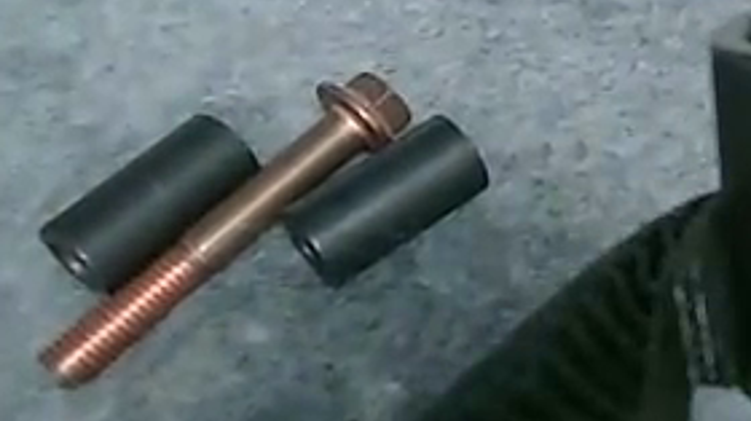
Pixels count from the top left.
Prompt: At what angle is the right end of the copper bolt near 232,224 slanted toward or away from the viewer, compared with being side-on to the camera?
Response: 7 degrees away

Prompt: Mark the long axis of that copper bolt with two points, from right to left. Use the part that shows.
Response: 391,88 and 54,379

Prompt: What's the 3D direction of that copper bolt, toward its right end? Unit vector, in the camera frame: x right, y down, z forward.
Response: (0.70, -0.69, 0.20)

